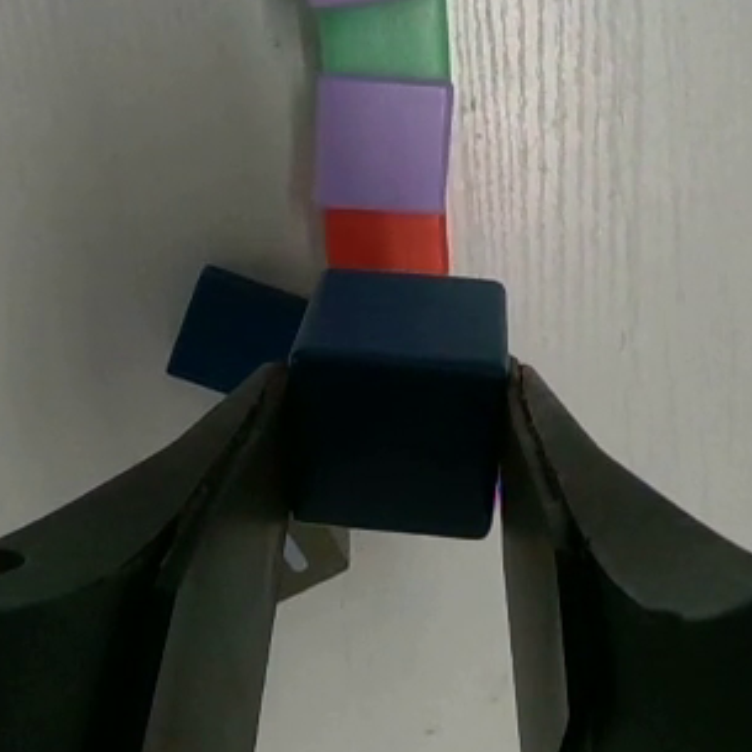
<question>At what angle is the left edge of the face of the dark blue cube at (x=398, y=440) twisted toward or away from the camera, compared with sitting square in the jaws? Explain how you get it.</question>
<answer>Normal (right, down, forward): [-0.09, 0.51, -0.86]
Line between the fingertips: [1.00, 0.01, -0.07]
Result: away from the camera by 2 degrees</answer>
